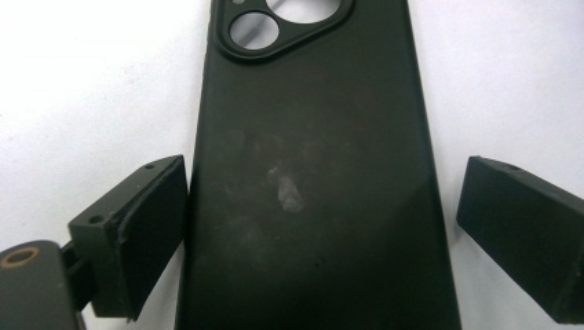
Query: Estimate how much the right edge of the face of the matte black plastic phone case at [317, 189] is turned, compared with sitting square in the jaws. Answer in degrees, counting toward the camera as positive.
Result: 0
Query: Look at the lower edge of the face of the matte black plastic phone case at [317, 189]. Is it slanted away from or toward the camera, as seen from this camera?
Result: toward the camera
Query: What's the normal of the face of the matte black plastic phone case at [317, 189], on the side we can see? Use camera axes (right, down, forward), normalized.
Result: [0.00, -0.32, -0.95]
